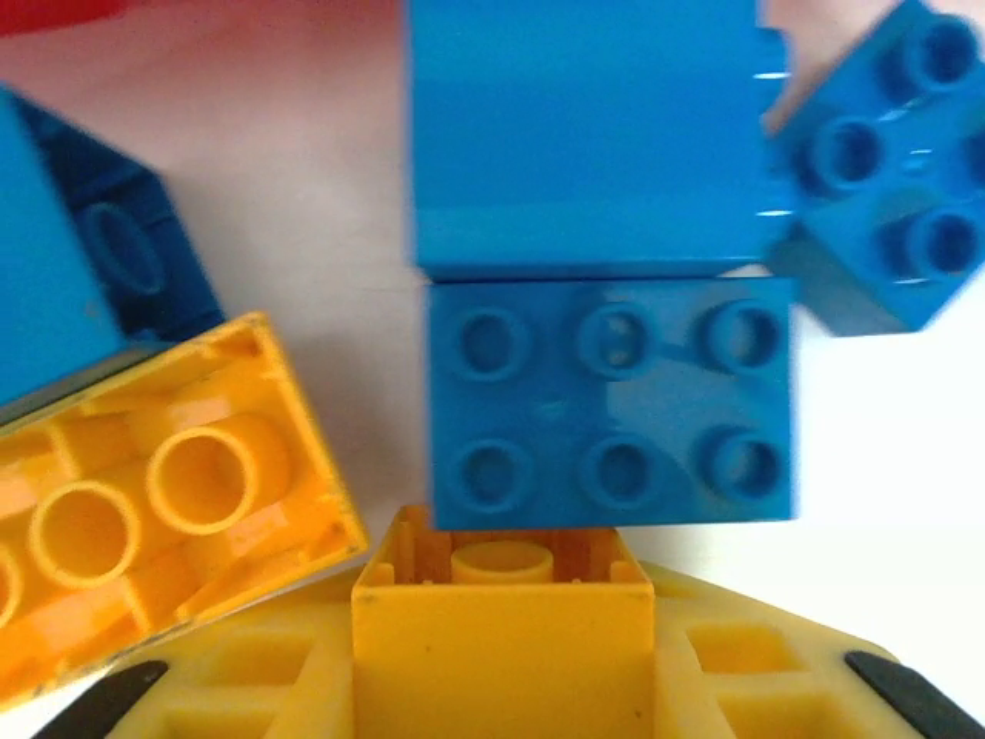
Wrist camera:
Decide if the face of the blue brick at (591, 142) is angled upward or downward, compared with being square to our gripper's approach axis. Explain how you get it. Normal (right, down, forward): [0.00, 0.07, -1.00]
Fingers: [0.01, -0.43, 0.90]
Result: upward
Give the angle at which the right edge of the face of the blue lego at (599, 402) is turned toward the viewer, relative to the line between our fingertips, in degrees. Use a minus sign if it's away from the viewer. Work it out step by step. Normal (right, down, forward): [0.02, 0.10, -0.99]
Line between the fingertips: [1.00, -0.02, -0.02]
Result: -2
